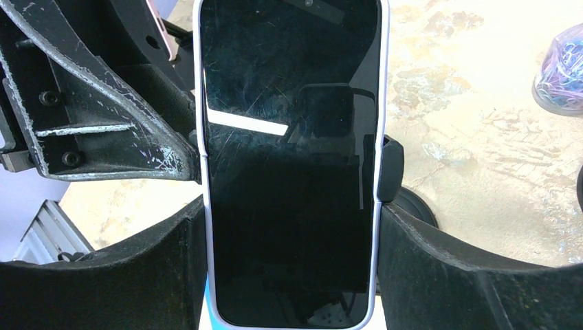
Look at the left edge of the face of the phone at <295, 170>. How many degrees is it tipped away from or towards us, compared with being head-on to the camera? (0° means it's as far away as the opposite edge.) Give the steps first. Normal (right, down, forward): [-0.05, 0.13, -0.99]
Result: Away by 2°.
